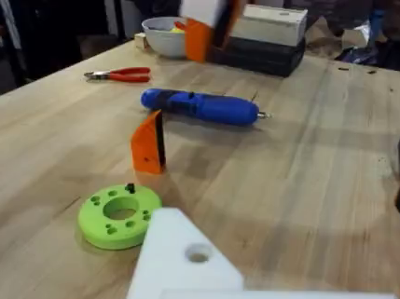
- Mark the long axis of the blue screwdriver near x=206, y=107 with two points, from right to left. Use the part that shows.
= x=268, y=117 and x=141, y=96
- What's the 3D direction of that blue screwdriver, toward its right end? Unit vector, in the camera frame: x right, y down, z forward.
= (0.93, 0.18, -0.33)
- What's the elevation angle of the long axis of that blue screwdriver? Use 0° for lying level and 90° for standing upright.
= 1 degree
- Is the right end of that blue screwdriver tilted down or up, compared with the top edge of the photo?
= down
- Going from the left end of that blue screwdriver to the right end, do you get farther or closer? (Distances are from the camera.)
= closer
